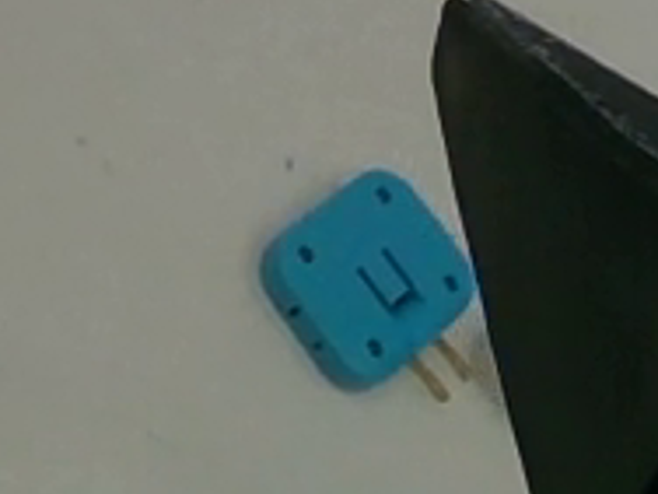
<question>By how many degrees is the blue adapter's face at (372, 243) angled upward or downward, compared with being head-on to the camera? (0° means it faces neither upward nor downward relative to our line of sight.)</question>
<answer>up by 20°</answer>
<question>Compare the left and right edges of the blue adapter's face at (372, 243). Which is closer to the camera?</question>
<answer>left</answer>
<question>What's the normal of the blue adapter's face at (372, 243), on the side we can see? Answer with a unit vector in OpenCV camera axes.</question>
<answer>(0.42, -0.31, -0.85)</answer>
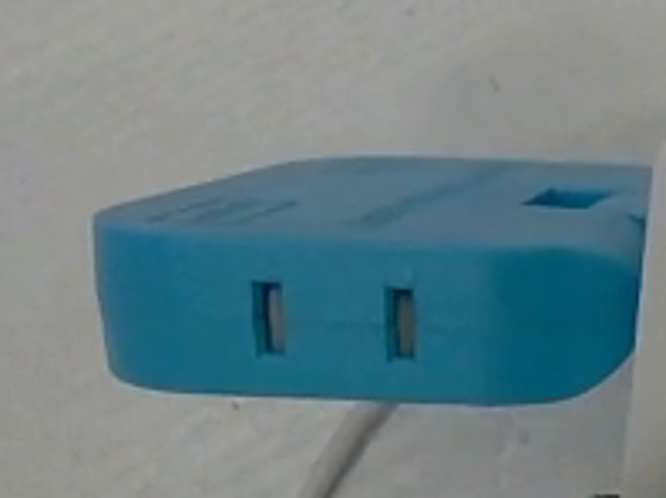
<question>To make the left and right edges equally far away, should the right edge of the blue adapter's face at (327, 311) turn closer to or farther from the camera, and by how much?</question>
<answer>turn it farther from the camera by 27°</answer>
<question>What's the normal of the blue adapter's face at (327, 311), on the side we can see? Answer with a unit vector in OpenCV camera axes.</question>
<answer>(-0.44, 0.18, -0.88)</answer>
